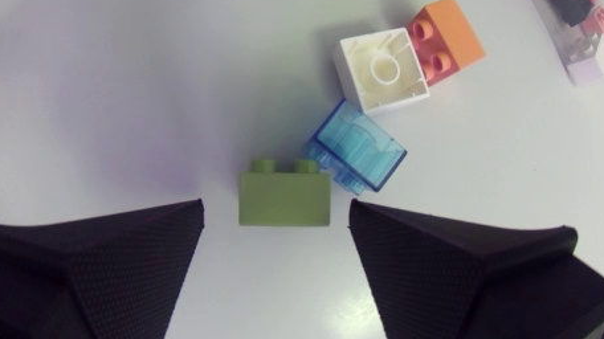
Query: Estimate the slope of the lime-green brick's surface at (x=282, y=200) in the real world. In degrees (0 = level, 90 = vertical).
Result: 1 degree
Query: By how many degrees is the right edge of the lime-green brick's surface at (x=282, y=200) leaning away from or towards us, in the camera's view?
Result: away by 1 degree
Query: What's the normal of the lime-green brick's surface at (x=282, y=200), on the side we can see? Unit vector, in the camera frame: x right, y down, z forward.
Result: [0.08, 0.01, -1.00]
